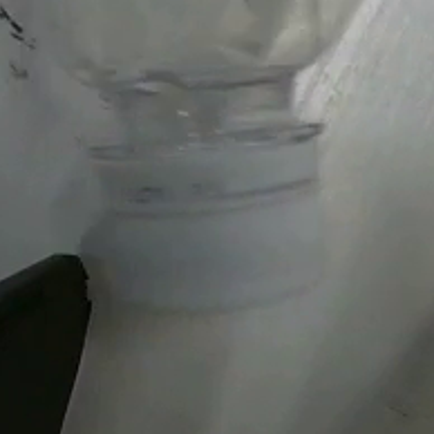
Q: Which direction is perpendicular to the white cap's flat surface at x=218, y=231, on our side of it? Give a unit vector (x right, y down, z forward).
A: x=0.04, y=0.18, z=-0.98
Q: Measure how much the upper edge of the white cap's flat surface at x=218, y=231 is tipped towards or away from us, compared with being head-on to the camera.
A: 11° towards
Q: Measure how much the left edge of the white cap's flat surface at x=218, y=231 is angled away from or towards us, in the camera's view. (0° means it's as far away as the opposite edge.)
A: 3° towards
